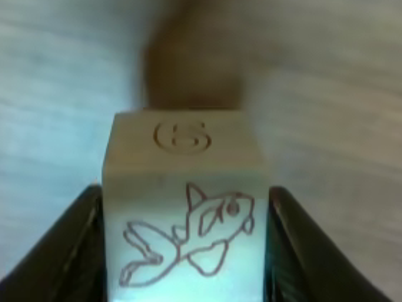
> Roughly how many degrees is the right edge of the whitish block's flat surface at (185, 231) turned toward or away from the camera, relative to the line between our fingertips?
away by 4°
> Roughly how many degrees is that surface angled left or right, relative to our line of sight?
right by 4°
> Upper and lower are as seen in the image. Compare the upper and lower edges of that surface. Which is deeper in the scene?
lower
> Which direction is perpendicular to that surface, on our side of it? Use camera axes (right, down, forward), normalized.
x=0.10, y=0.28, z=-0.96
